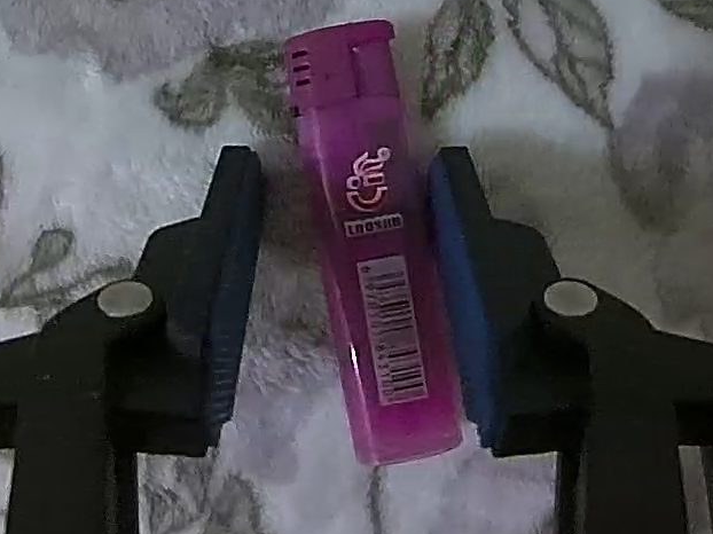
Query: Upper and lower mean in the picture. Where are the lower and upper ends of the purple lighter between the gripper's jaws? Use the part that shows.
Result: (411, 459) and (335, 25)
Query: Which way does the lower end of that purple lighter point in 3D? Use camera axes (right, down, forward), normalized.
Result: x=0.17, y=0.98, z=0.10
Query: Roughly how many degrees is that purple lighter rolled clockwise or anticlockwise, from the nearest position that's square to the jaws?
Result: anticlockwise by 11 deg
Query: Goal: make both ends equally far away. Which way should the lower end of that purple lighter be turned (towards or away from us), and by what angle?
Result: turn it towards us by 5 deg
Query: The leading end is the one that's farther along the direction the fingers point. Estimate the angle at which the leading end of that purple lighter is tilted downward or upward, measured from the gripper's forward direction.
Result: up by 58 deg
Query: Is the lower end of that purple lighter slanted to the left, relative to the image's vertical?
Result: no
